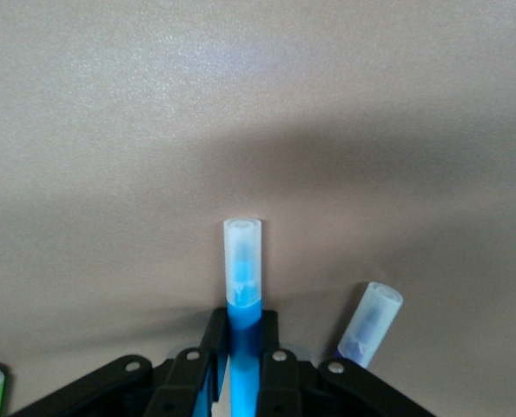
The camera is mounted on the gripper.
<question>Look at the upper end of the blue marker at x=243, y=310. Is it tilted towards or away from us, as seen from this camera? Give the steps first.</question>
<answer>Ends: upper x=242, y=218; lower x=246, y=416
Axis, lower to upper (right, down, forward): (-0.01, -0.98, -0.18)
Result: Towards.</answer>
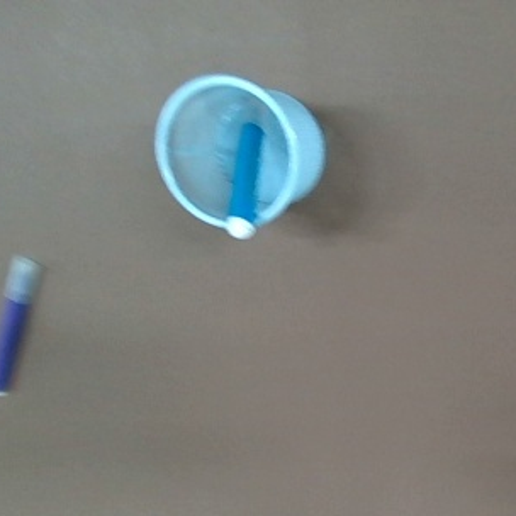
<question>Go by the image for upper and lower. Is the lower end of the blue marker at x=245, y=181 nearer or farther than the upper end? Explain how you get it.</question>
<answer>Ends: lower x=240, y=238; upper x=251, y=122
Axis, upper to lower (right, down, forward): (-0.08, 0.77, -0.63)
Result: Nearer.</answer>
